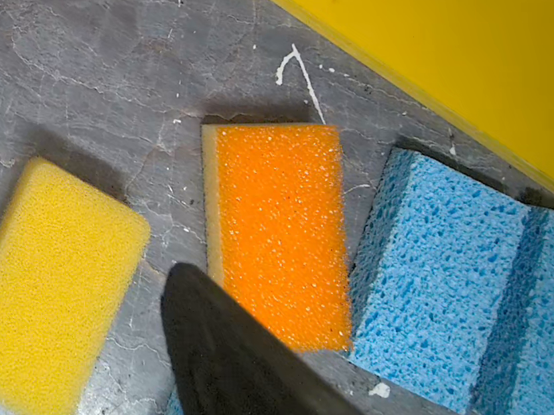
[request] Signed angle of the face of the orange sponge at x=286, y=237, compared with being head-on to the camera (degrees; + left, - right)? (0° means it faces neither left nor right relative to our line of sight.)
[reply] -37
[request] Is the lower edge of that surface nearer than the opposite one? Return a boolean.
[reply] false
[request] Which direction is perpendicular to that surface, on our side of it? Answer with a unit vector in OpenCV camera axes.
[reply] (0.58, 0.21, -0.79)
